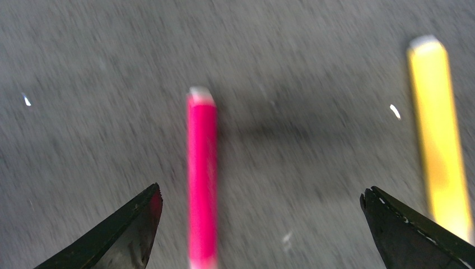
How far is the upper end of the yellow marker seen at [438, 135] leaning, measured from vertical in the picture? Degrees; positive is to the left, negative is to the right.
8

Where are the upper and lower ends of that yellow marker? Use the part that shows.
[424, 36] and [454, 240]

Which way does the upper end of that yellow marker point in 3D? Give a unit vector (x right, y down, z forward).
(-0.08, -0.99, 0.09)

